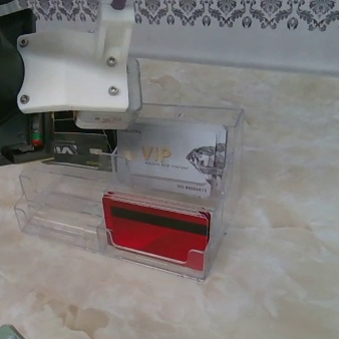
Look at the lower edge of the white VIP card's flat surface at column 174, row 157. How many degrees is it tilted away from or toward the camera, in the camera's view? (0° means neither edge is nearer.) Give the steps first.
Normal (right, down, forward): (-0.36, 0.24, -0.90)
Result: away from the camera by 13 degrees
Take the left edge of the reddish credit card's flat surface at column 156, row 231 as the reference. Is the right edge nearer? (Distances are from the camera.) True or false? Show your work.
Normal (right, down, forward): (-0.39, 0.42, -0.82)
Result: true
